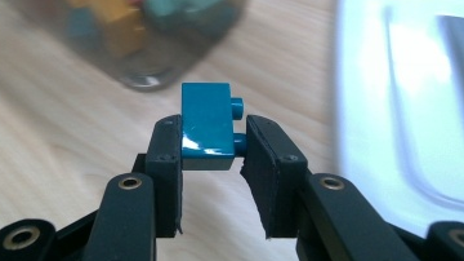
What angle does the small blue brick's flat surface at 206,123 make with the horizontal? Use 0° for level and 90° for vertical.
2°
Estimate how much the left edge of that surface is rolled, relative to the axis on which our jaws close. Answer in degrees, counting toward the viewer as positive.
-3
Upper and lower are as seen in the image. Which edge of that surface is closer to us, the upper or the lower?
lower
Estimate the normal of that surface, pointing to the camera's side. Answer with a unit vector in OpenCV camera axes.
(0.09, -0.45, -0.89)
